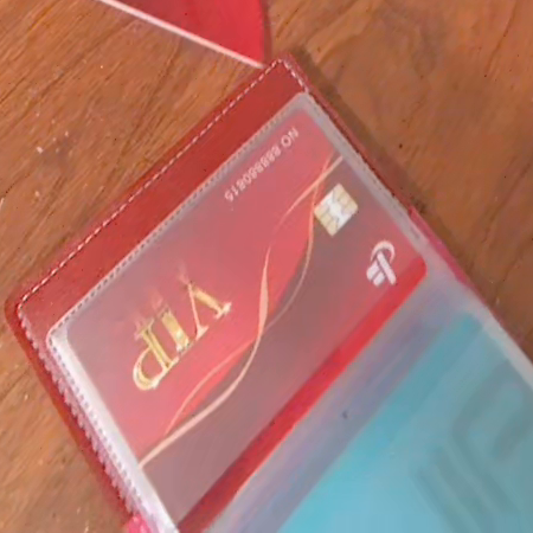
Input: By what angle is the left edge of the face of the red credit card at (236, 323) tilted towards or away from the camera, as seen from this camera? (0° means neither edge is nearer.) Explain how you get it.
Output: Normal (right, down, forward): x=0.03, y=-0.08, z=-1.00
Result: 0°
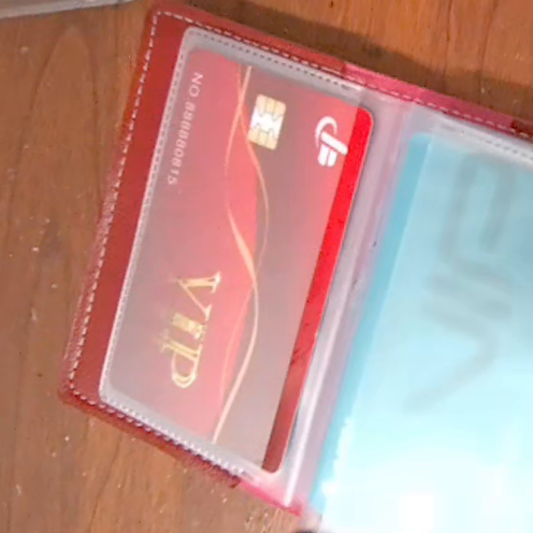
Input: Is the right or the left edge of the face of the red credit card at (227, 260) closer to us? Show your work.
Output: Normal (right, down, forward): x=-0.62, y=0.12, z=-0.77
Result: the right edge
